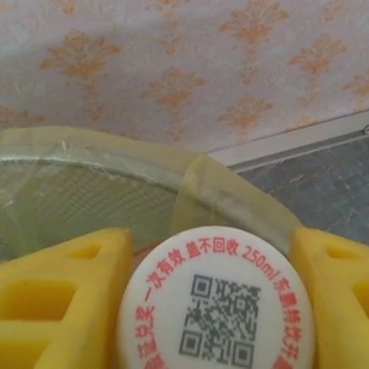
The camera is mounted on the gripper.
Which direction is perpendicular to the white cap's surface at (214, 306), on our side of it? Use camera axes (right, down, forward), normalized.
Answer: x=0.01, y=-0.40, z=-0.92
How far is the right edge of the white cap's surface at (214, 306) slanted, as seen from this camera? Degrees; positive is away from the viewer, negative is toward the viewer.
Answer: 4
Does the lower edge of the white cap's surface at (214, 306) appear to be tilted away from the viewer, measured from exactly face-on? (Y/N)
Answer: N
